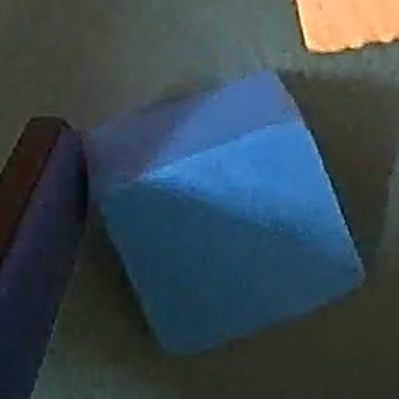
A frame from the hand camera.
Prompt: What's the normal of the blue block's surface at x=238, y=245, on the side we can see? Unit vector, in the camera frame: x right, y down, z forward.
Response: x=0.08, y=0.40, z=-0.91

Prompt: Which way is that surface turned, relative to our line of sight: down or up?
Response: down

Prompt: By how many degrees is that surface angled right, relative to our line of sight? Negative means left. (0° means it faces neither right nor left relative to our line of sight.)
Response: 8

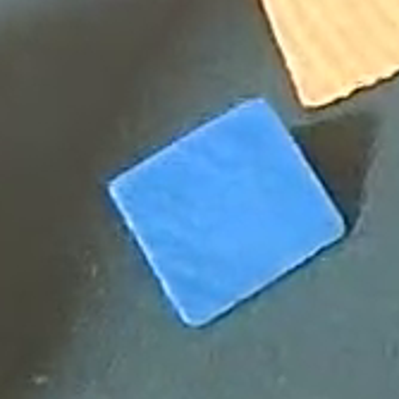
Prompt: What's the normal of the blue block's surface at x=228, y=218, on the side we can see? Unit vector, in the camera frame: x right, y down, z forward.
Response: x=-0.10, y=-0.12, z=-0.99

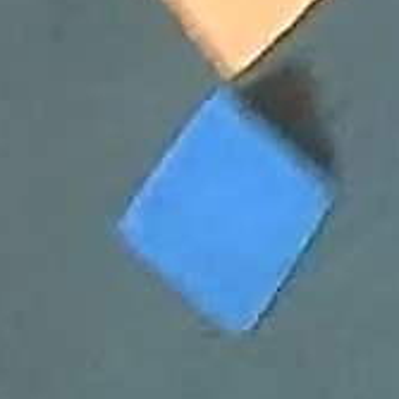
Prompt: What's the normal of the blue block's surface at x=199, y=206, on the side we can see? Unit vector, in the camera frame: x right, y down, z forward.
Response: x=0.04, y=0.00, z=-1.00

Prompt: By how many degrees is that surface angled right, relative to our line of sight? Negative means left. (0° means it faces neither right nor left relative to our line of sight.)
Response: 2

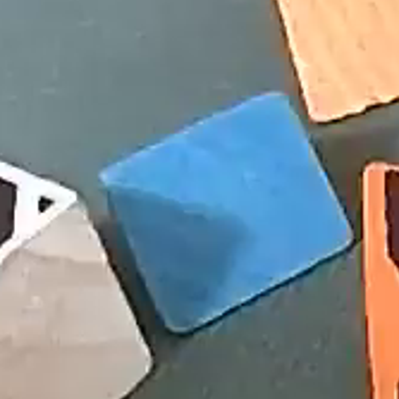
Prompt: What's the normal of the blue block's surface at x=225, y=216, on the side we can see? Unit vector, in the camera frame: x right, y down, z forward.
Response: x=-0.01, y=-0.23, z=-0.97

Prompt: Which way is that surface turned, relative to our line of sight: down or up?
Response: up

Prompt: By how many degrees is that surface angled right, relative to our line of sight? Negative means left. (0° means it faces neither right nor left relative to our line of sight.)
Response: 1

